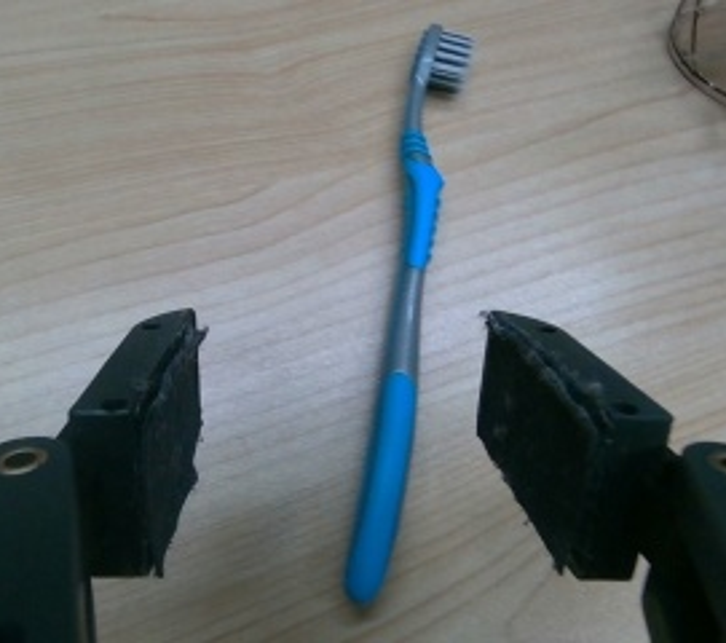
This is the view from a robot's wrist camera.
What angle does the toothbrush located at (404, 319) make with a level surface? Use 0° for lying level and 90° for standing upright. 1 deg
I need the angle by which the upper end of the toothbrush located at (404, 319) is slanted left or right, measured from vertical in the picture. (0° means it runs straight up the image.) right by 5 deg
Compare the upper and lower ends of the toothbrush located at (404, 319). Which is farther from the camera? upper
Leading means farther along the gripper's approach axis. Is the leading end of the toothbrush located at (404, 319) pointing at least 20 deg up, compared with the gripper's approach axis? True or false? true
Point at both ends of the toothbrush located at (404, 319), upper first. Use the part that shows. (431, 25) and (376, 607)
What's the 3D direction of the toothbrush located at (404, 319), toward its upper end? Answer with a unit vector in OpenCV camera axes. (0.11, -0.86, 0.49)
